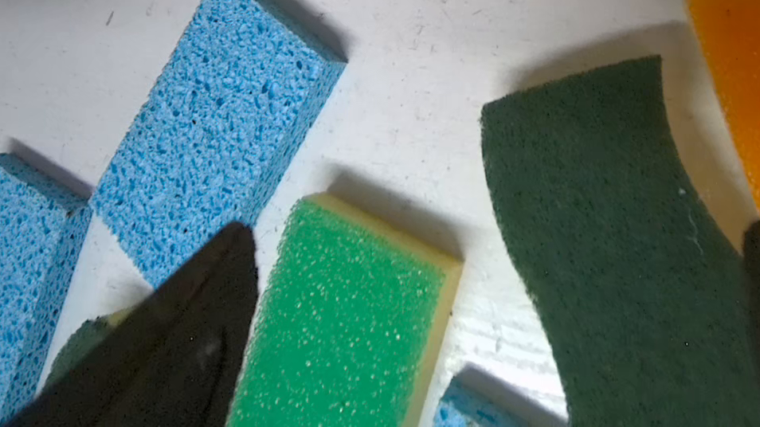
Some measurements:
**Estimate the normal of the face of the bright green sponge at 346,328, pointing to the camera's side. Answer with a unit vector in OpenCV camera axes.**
[-0.49, 0.19, -0.85]

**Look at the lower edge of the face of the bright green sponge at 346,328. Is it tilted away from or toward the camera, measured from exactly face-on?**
Away.

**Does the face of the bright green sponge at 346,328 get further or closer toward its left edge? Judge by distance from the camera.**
Further.

